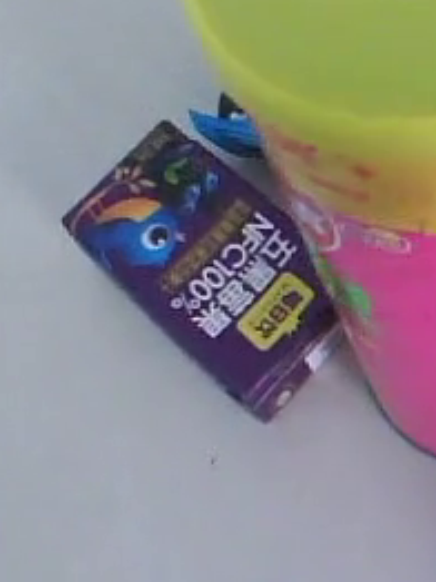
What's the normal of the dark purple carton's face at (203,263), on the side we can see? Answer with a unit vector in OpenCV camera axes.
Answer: x=-0.23, y=-0.38, z=-0.90
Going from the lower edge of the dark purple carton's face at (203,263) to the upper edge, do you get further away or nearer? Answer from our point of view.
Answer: further away
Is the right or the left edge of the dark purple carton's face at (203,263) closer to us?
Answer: the right edge
